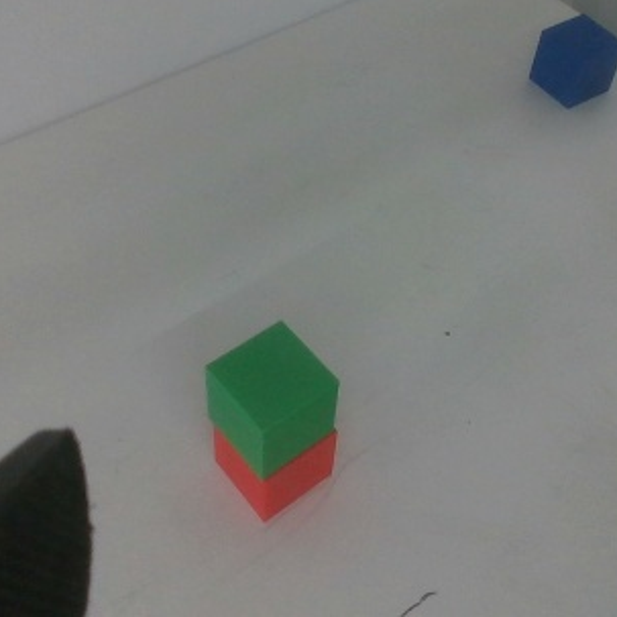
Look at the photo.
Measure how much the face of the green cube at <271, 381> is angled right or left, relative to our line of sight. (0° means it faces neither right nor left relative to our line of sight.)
Right by 4 degrees.

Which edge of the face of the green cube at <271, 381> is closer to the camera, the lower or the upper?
The lower edge.

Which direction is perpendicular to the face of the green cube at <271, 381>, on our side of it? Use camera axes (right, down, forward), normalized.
(0.09, -0.55, -0.83)

